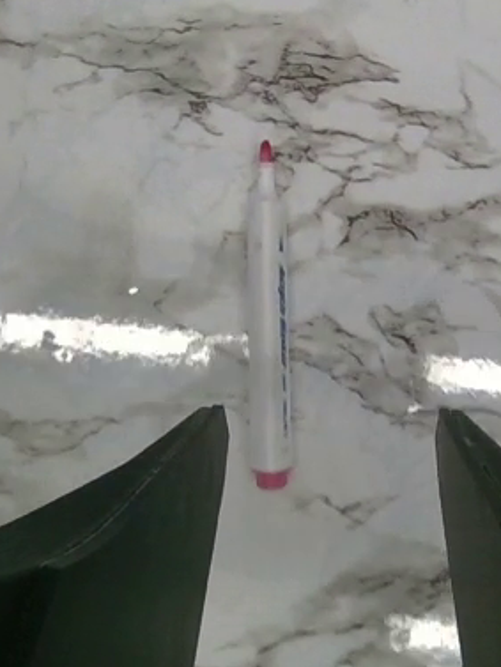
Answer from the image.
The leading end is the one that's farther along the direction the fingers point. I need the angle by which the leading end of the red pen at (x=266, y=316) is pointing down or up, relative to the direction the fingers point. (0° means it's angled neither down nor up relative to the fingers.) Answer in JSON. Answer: {"direction": "up", "degrees": 43}
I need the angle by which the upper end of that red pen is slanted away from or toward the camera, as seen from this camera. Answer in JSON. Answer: {"direction": "toward", "degrees": 2}
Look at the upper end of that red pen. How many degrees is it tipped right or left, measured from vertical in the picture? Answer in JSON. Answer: {"direction": "left", "degrees": 2}
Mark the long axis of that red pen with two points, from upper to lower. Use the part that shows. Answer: (x=261, y=140) and (x=273, y=489)
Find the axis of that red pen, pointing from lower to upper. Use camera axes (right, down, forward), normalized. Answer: (-0.03, -1.00, -0.05)
